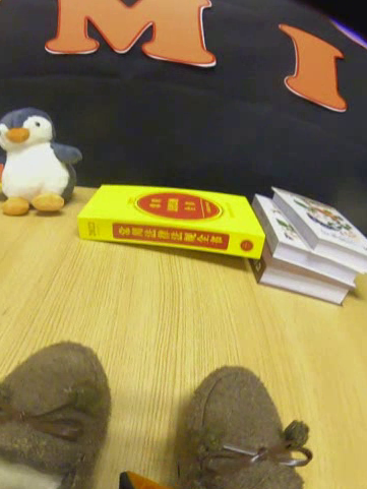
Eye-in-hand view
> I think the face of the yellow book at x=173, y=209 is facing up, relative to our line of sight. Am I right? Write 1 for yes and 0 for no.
1
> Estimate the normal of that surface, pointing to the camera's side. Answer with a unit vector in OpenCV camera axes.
x=0.09, y=-0.87, z=-0.48
